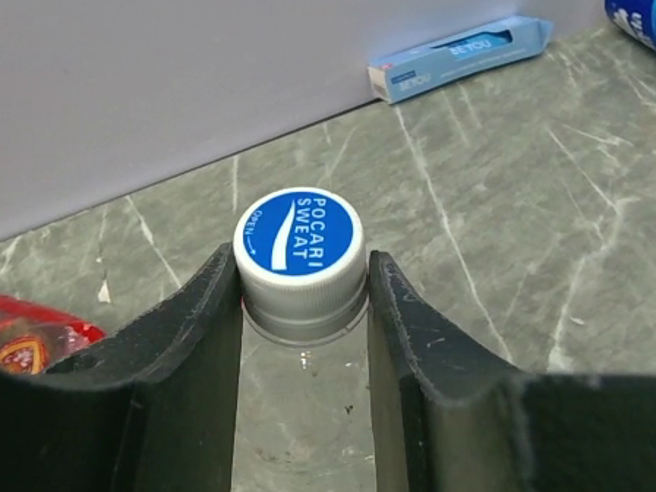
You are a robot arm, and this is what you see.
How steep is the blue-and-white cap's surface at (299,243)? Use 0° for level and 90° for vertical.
1 degree

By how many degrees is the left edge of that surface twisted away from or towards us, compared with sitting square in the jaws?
Away by 6 degrees

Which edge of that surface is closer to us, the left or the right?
Right

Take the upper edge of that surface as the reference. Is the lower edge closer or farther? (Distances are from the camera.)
Closer

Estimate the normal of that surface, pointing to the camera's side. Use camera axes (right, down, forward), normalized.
x=-0.11, y=-0.63, z=-0.77

